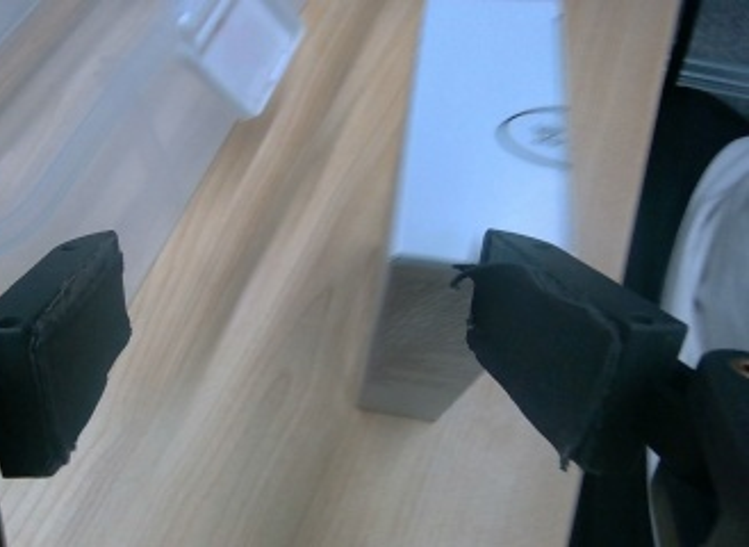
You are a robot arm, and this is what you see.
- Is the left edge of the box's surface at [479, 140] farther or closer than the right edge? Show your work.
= Normal (right, down, forward): x=0.11, y=-0.42, z=-0.90
Result: closer
